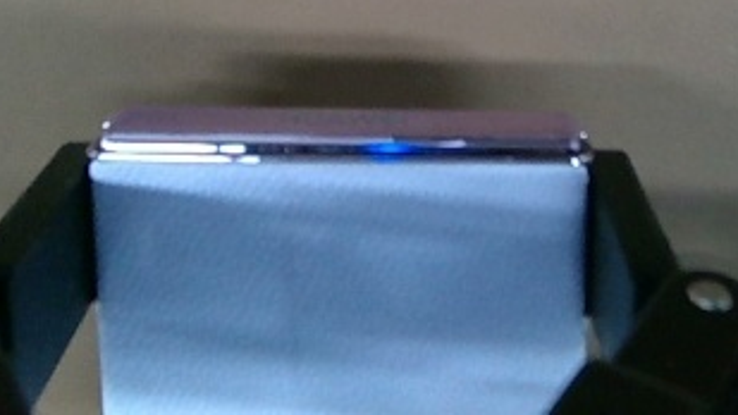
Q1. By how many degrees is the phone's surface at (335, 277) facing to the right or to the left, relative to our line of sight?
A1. 6° left.

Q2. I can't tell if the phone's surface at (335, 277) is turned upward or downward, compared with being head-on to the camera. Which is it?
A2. Down.

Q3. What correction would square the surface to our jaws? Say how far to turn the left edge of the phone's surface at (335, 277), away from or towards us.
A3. Turn it 1° towards us.

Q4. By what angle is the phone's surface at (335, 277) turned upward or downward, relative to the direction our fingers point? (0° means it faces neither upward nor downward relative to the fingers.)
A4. 1° down.

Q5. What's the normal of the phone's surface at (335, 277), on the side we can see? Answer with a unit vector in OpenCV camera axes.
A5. x=-0.05, y=0.48, z=-0.87

